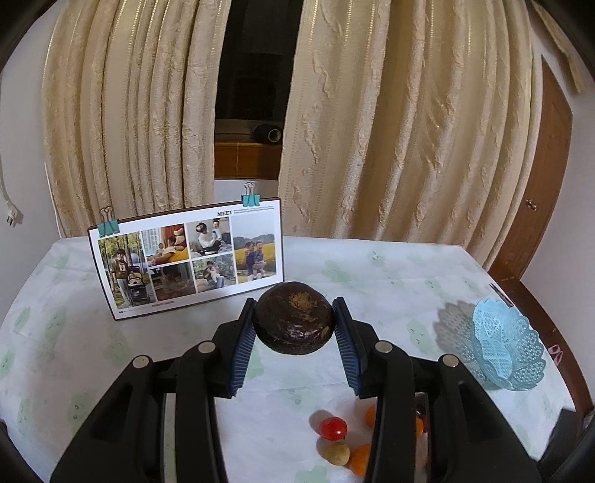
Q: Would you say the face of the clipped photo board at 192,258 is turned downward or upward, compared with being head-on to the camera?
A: Down.
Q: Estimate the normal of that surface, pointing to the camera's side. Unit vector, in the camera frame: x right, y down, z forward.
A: x=0.51, y=0.24, z=-0.83
